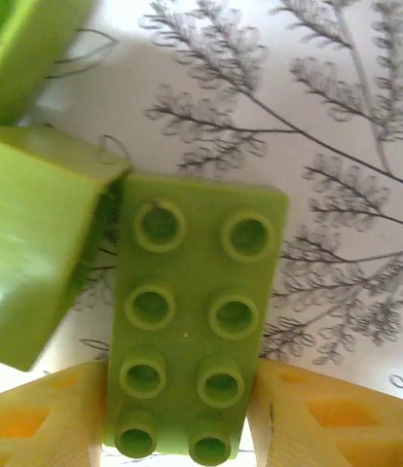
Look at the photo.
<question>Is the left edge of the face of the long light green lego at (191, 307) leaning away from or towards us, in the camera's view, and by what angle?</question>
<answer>Towards by 2 degrees.</answer>
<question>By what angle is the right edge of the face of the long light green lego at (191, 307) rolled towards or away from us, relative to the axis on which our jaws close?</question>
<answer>Towards by 1 degree.</answer>
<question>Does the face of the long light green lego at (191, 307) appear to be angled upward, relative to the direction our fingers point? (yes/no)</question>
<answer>Yes.</answer>
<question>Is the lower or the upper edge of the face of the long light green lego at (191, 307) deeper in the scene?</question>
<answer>Lower.</answer>
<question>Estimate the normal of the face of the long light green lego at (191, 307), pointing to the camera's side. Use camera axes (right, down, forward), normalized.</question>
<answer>[0.06, 0.28, -0.96]</answer>
